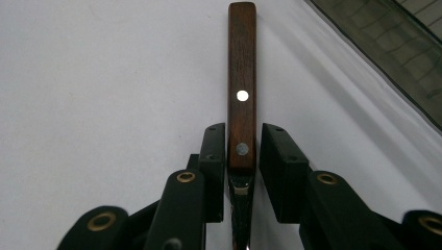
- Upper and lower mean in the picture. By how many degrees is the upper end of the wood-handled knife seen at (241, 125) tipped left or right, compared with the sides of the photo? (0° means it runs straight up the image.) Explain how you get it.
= Ends: upper (242, 2); lower (240, 249)
Result: 0°
